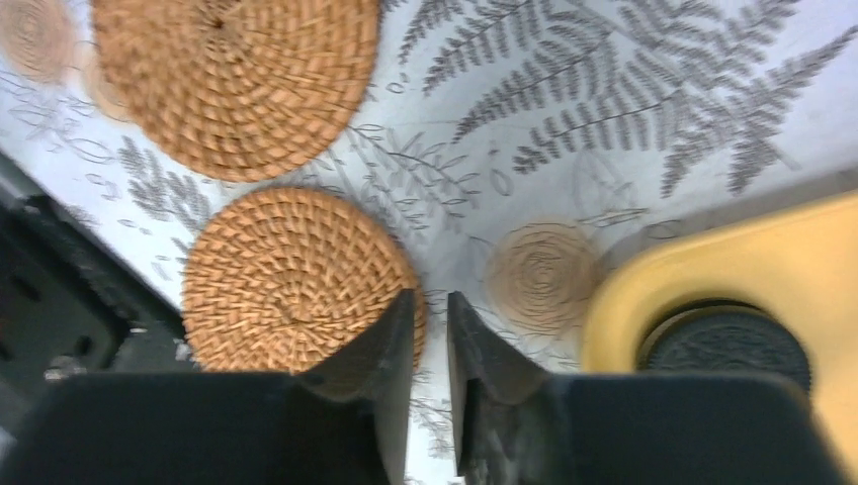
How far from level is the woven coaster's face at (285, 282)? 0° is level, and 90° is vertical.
3 degrees
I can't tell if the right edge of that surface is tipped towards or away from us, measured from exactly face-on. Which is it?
Towards
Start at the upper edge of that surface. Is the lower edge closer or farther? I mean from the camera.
Farther
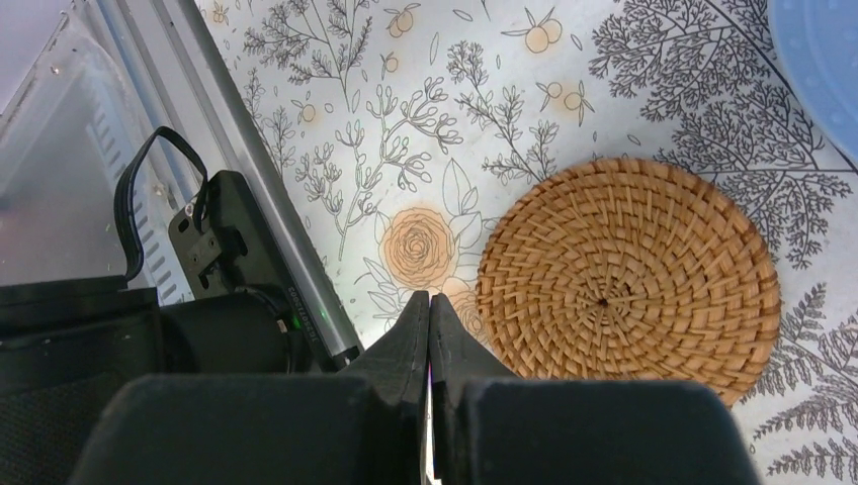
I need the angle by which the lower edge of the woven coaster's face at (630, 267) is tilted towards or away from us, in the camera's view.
4 degrees away
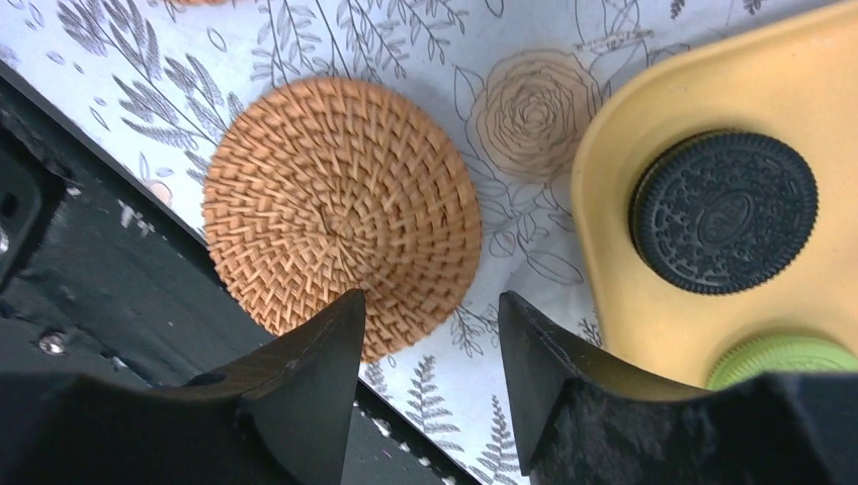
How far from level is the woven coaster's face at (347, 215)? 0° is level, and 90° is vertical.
1 degree
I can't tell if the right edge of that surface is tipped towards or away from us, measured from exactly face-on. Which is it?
Towards
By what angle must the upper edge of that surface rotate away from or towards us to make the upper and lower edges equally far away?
Turn it 12 degrees away from us
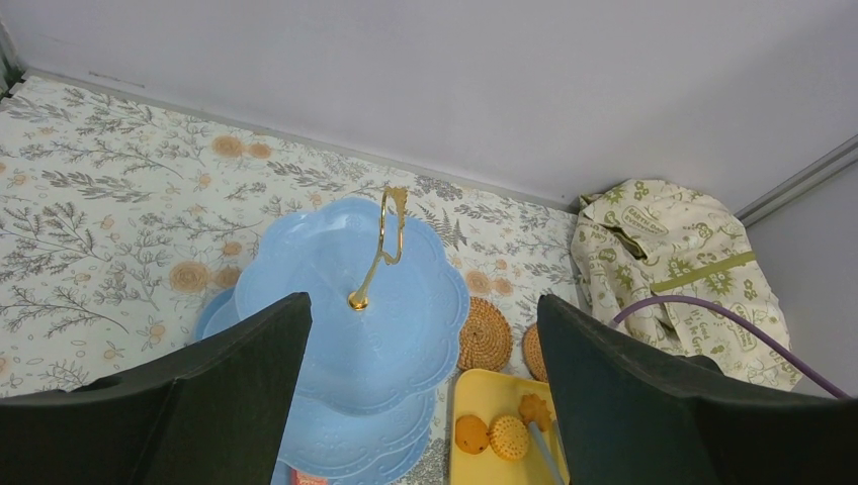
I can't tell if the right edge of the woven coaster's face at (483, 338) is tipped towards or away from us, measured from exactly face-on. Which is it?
Away
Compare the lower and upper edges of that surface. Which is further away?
Upper
